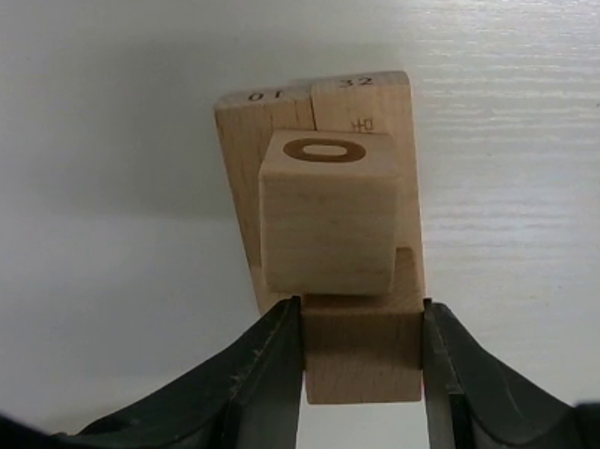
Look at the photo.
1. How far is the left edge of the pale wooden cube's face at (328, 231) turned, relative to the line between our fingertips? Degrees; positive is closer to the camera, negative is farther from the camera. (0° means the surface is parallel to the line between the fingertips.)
2
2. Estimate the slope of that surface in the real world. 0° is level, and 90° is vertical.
2 degrees
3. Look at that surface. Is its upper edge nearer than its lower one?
yes
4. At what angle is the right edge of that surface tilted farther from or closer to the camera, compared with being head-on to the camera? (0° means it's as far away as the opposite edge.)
3 degrees closer
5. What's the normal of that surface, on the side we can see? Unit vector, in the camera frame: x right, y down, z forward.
x=-0.08, y=0.46, z=-0.88
